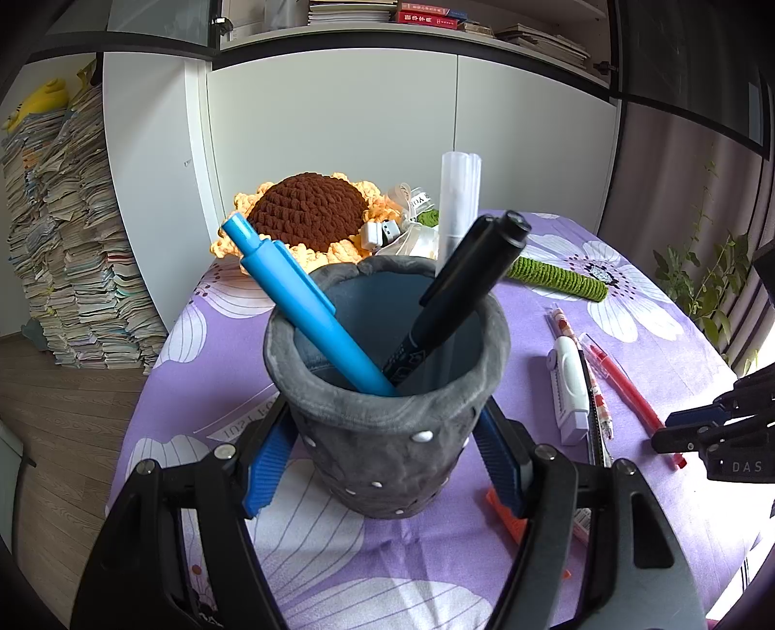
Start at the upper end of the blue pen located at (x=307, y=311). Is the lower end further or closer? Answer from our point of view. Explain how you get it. Ends: lower (x=389, y=403); upper (x=232, y=215)
Axis, upper to lower (right, down, forward): [0.48, 0.70, 0.53]
Result: Further.
